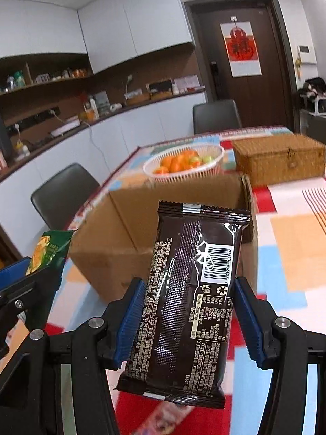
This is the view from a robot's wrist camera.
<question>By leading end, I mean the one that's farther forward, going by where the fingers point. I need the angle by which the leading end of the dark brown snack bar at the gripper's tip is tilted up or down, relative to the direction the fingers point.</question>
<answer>up by 51 deg</answer>
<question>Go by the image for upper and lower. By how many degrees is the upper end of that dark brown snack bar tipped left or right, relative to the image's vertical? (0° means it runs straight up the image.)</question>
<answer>right by 9 deg</answer>
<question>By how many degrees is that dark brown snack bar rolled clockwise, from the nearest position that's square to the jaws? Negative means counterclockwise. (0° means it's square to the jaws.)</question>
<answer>12</answer>
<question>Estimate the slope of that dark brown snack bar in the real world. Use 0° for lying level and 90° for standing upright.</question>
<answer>25 deg</answer>
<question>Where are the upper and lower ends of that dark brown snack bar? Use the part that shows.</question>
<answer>(203, 203) and (170, 402)</answer>
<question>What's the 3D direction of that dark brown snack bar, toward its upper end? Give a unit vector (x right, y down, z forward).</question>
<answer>x=0.21, y=-0.88, z=0.42</answer>
